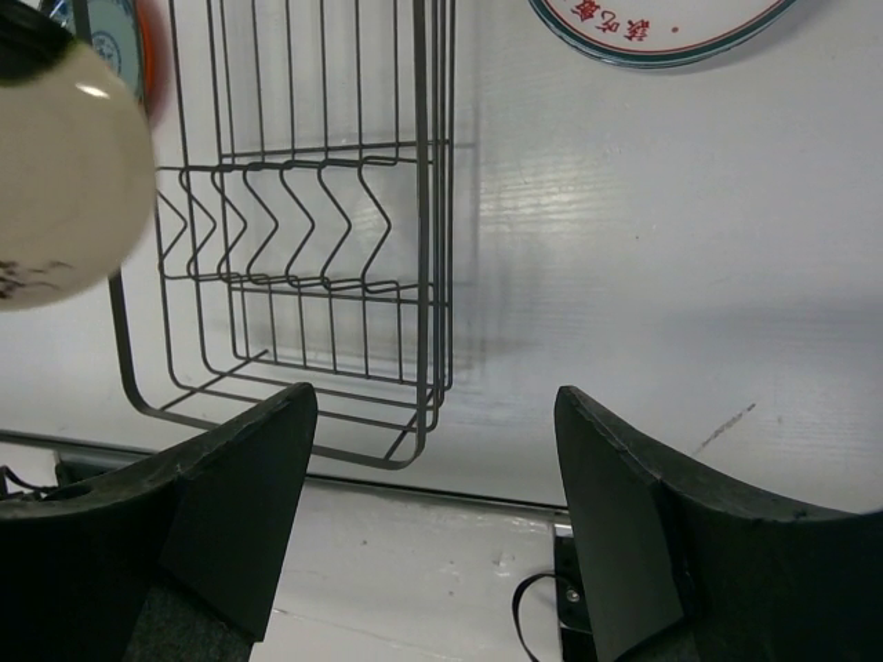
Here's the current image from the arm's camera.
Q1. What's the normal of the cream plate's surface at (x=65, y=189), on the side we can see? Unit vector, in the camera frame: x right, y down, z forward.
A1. (0.46, 0.28, -0.84)

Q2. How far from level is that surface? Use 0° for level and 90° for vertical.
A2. 53 deg

